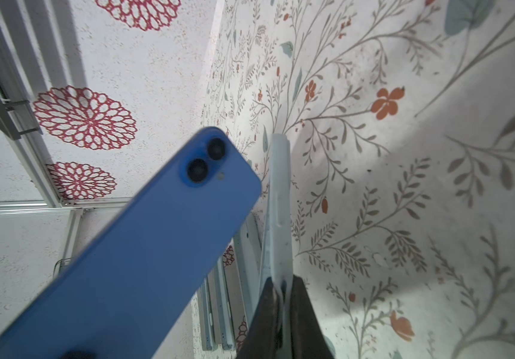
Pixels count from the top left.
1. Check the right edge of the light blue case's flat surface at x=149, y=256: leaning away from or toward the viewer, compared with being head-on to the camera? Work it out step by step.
Normal (right, down, forward): [0.60, 0.16, -0.79]
Result: Away.
